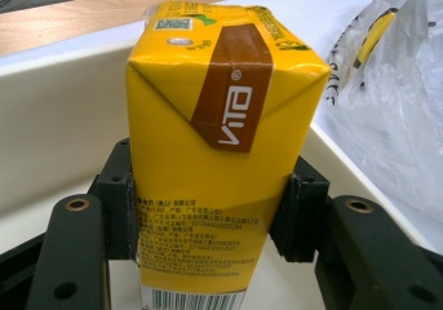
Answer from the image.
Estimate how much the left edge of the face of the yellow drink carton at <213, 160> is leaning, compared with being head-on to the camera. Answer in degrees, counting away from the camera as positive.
-6
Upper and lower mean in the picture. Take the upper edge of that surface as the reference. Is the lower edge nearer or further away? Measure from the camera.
Further away.
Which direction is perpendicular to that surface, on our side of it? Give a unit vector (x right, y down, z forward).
(0.11, 0.54, -0.84)
